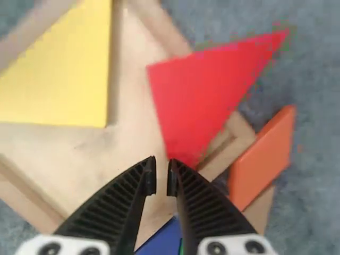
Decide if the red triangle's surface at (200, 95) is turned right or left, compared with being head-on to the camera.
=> Right
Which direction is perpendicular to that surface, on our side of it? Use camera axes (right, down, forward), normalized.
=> [0.18, 0.09, -0.98]
